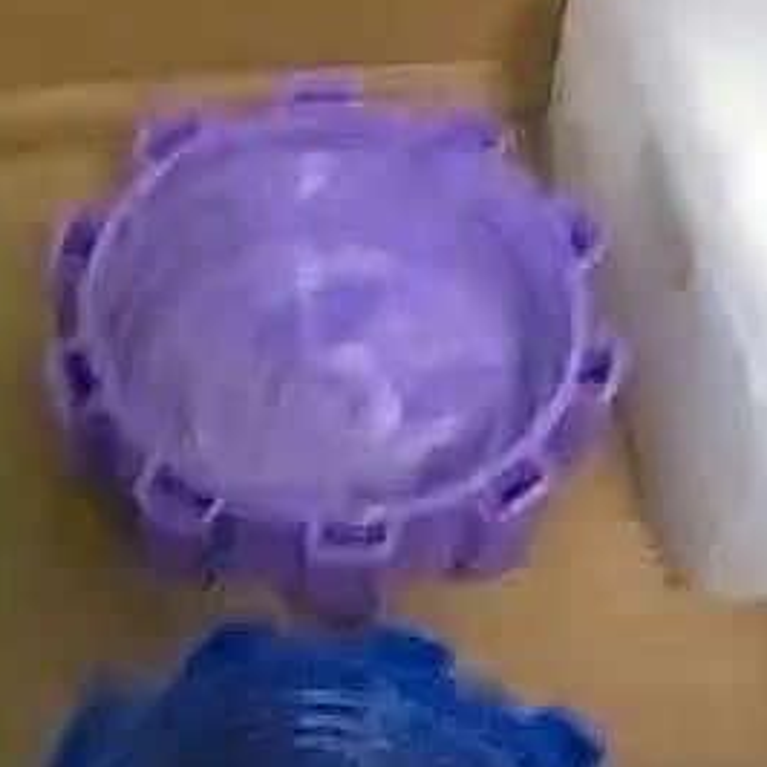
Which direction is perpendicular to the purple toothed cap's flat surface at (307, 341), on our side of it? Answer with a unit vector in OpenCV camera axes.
(0.07, -0.47, -0.88)

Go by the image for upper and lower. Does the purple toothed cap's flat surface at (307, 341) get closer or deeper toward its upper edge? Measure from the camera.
Deeper

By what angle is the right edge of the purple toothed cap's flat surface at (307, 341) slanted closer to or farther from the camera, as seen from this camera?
Farther by 2°

